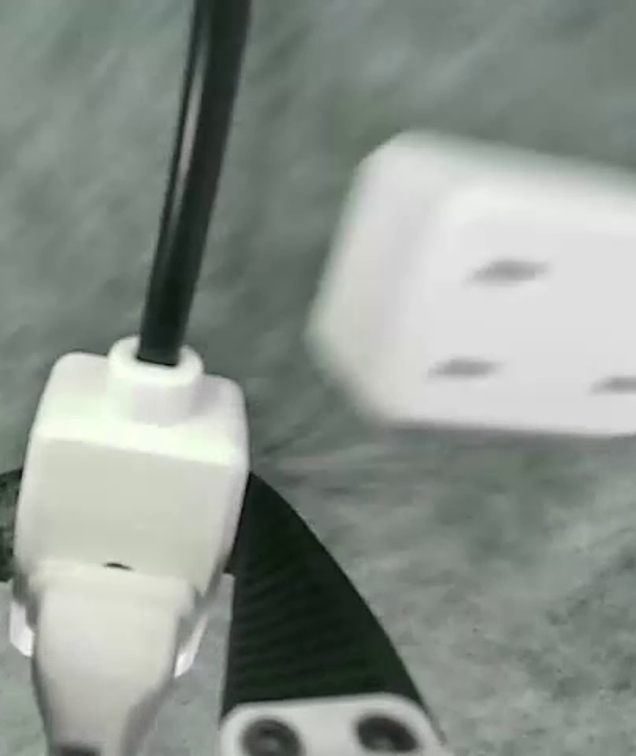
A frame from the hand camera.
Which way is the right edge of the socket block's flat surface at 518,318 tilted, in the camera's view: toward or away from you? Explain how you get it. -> Normal (right, down, forward): [0.30, 0.49, -0.82]
Result: away
